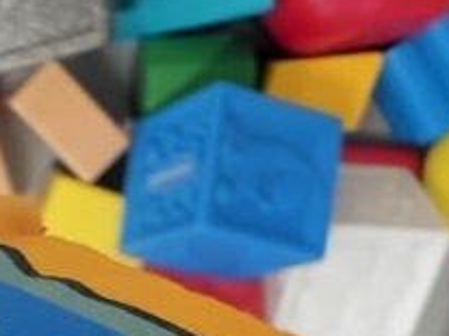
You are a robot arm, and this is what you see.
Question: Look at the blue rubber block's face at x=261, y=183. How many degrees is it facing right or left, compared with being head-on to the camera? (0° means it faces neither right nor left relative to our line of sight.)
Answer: 38 degrees right

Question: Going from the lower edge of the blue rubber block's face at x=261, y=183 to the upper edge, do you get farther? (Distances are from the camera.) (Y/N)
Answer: Y

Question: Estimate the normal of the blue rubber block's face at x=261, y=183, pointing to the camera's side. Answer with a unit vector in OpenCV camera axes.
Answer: (0.58, -0.20, -0.79)

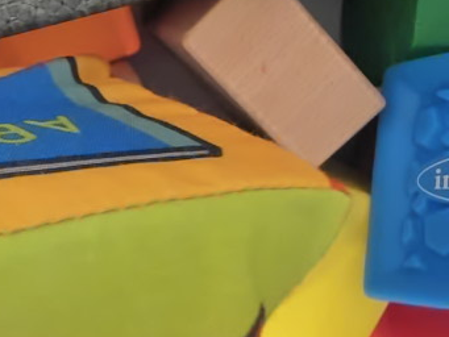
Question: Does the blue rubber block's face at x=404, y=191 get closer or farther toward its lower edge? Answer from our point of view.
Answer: closer

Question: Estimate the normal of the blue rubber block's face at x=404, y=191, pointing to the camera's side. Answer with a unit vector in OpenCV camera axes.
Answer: (-0.72, -0.16, -0.68)

